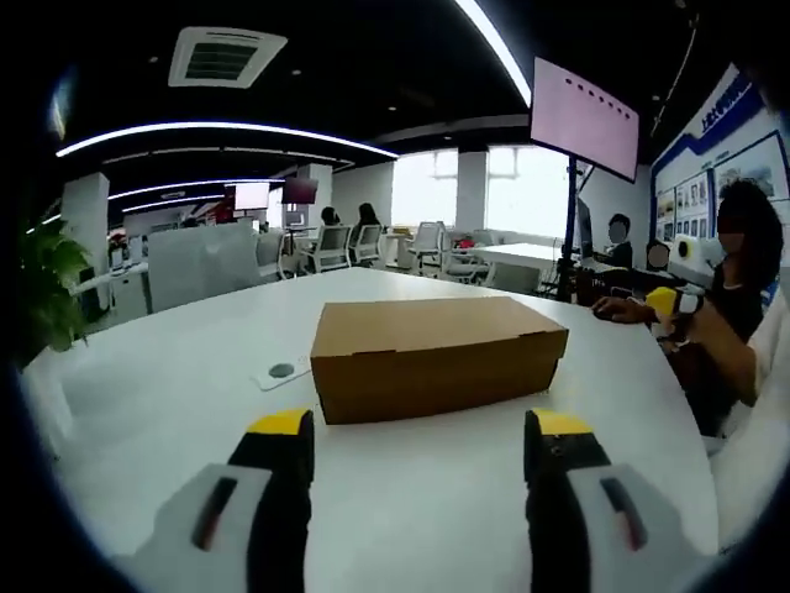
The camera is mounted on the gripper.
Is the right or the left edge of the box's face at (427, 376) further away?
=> The right edge.
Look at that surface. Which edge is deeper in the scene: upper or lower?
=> The lower edge.
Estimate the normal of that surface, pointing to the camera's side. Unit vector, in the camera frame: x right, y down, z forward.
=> [0.16, 0.34, -0.93]
